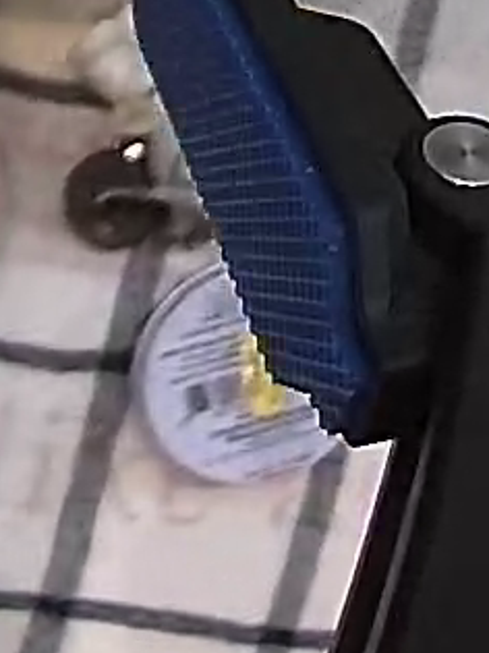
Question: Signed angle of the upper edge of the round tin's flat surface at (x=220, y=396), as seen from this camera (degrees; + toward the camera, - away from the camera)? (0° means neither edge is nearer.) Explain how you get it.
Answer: Normal (right, down, forward): [0.24, 0.11, -0.96]
Result: 10

